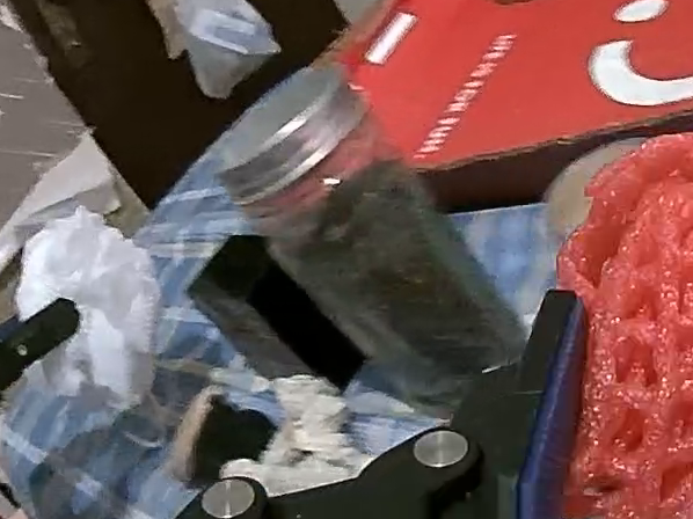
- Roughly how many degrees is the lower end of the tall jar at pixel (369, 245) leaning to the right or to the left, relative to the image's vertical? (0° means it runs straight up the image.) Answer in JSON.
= {"direction": "right", "degrees": 39}
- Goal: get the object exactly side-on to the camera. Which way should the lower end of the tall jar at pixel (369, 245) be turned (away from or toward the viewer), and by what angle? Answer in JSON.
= {"turn": "toward", "degrees": 27}
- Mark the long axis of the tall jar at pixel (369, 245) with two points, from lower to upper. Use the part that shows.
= (488, 382) and (260, 101)
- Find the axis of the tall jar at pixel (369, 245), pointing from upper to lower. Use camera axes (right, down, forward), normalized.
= (0.59, 0.68, 0.43)
